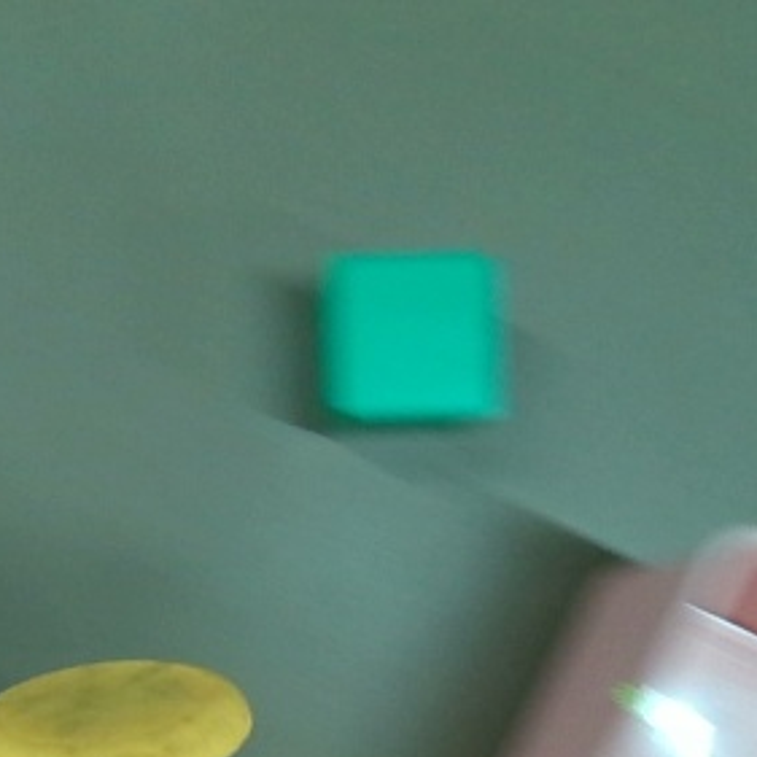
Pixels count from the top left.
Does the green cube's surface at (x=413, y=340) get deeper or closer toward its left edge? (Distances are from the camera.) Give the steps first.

Normal (right, down, forward): x=0.14, y=-0.14, z=-0.98
Result: closer

